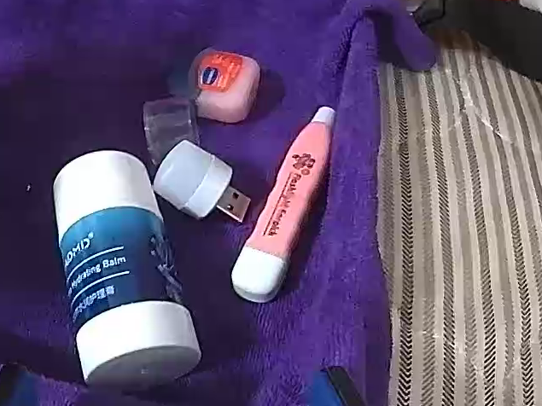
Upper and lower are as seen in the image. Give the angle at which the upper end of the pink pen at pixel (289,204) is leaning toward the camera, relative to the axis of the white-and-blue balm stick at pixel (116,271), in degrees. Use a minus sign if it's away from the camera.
-4
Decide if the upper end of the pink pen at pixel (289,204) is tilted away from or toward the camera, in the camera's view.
Away from the camera
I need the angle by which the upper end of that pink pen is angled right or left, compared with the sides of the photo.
Right by 22°
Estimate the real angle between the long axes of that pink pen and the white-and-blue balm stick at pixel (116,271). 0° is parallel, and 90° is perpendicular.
40°
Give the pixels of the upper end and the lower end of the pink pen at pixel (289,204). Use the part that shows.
(327,107) and (248,300)
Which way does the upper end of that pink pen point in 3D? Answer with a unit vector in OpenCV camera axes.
[0.34, -0.77, 0.55]
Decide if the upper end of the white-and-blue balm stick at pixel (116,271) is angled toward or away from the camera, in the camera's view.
Away from the camera
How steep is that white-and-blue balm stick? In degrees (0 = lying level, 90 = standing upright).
2°
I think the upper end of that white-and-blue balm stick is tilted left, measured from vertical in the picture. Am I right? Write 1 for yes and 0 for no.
1
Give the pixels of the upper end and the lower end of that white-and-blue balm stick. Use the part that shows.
(89,153) and (145,388)
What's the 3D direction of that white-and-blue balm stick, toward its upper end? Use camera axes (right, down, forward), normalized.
[-0.35, -0.78, 0.52]
